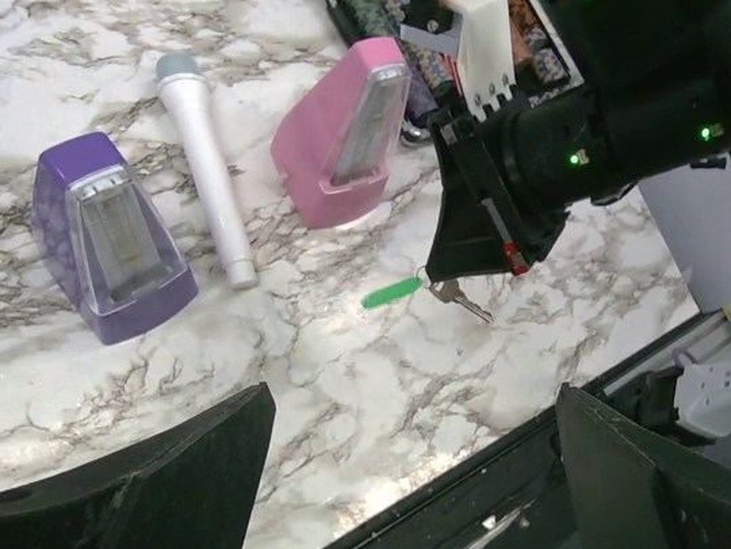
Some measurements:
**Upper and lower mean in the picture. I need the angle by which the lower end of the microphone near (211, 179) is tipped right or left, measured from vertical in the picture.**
right by 18°

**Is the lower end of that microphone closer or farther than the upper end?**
closer

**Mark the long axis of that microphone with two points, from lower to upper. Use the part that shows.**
(246, 288) and (171, 53)

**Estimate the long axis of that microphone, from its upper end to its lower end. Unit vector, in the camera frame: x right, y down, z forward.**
x=0.30, y=0.94, z=-0.18

